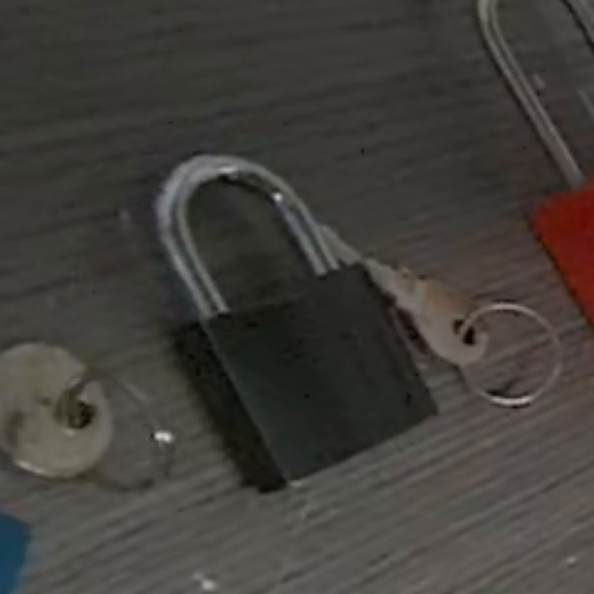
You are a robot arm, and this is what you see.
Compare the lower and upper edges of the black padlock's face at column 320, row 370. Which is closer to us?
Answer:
Lower
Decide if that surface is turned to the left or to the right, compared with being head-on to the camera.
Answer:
Right
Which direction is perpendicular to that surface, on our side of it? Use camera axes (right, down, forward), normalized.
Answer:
(0.62, -0.24, -0.75)
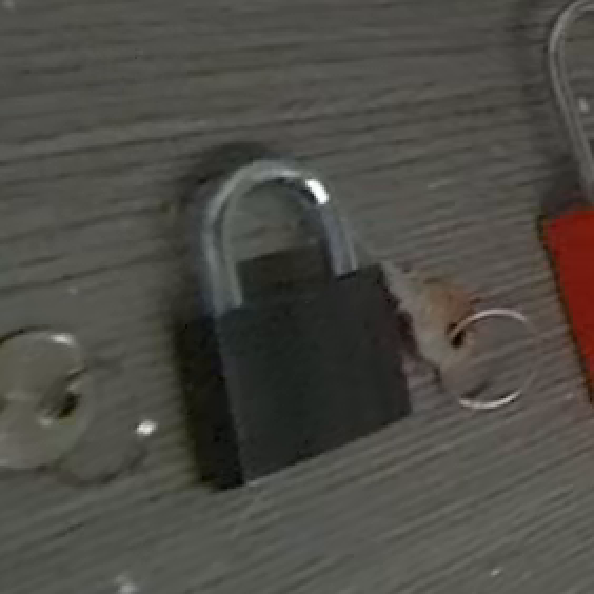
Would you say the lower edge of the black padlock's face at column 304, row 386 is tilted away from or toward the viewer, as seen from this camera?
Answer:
Toward
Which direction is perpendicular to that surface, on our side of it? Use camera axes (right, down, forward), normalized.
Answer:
(0.63, -0.17, -0.76)
